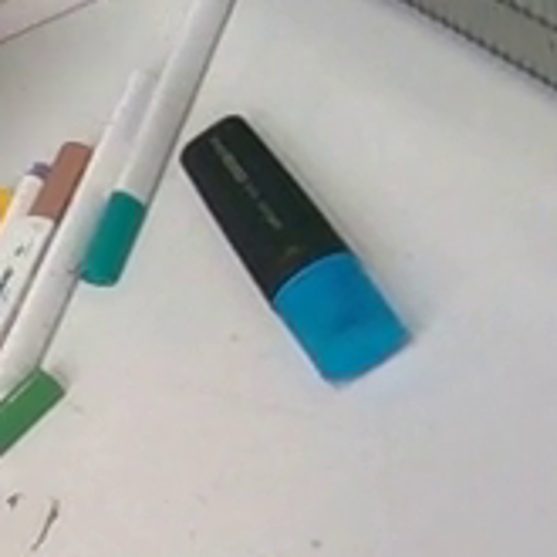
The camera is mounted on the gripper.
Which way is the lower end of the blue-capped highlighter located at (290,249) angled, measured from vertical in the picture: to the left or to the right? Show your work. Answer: Ends: lower (375,368); upper (206,130)
Result: right
